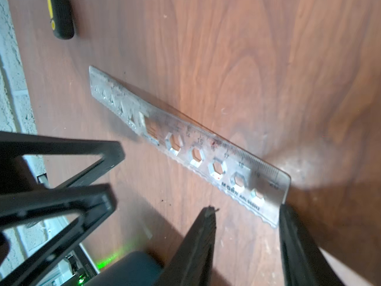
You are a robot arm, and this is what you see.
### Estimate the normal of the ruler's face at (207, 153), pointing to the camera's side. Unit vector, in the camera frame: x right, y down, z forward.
[-0.75, 0.32, -0.59]

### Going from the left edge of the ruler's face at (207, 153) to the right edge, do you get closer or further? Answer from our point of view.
Closer.

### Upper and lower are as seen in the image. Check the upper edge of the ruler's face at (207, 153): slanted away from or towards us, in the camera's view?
Towards us.

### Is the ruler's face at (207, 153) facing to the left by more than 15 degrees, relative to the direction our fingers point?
Yes.

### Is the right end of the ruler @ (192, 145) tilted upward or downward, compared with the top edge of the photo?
Downward.

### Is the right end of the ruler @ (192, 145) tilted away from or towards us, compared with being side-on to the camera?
Towards us.

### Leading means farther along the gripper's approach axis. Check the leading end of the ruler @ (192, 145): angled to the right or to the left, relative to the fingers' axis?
To the left.

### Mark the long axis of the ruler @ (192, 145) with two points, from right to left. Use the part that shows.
(286, 202) and (80, 77)

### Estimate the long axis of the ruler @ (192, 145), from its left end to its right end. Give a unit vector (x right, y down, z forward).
[0.67, 0.39, -0.63]

